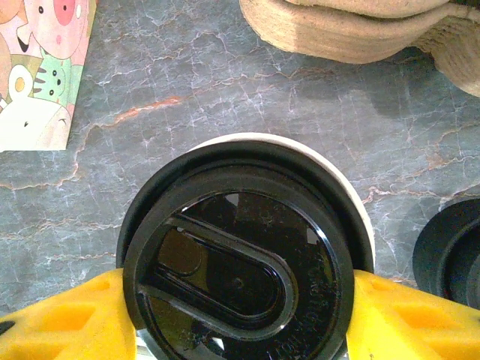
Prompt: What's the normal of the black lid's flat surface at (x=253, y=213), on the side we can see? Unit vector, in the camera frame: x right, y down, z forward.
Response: (-0.04, 0.13, -0.99)

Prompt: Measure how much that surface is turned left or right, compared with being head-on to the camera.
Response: 0 degrees.

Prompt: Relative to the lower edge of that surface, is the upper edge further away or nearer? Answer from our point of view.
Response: Nearer.

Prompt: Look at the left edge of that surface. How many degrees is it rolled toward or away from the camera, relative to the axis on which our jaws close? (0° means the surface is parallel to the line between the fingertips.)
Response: 2 degrees away from the camera.

